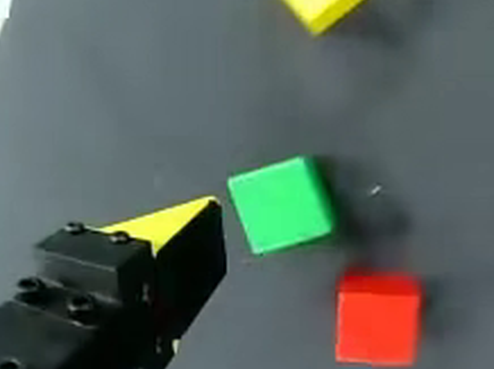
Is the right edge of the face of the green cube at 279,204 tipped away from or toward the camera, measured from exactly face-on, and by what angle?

12 deg toward the camera

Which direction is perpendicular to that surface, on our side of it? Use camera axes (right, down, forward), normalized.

[-0.26, 0.10, -0.96]

